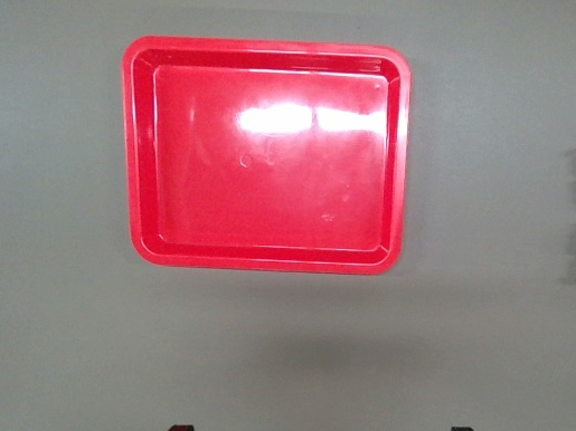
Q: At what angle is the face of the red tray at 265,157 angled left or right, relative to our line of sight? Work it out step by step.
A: Normal (right, down, forward): [-0.14, 0.07, -0.99]
Result: Left by 11°.
